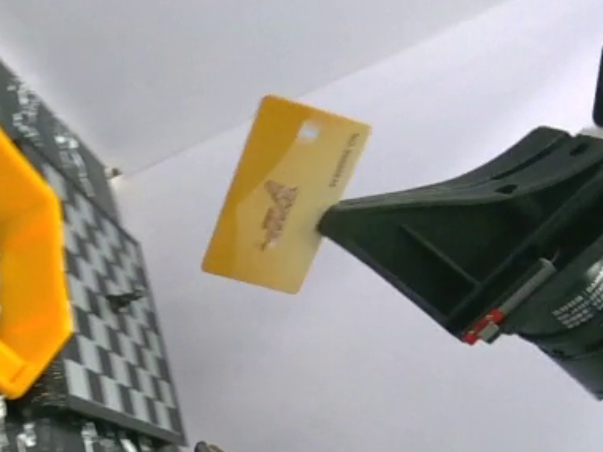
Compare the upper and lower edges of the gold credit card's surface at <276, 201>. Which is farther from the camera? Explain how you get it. Normal (right, down, forward): [0.30, 0.25, -0.92]
Result: lower
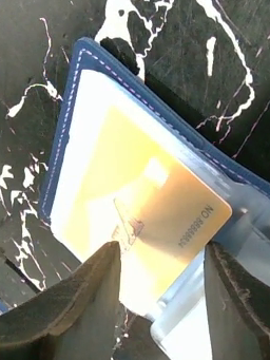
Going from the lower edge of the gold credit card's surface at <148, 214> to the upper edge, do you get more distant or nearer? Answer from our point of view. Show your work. Normal (right, down, forward): [-0.63, 0.39, -0.67]
Result: nearer
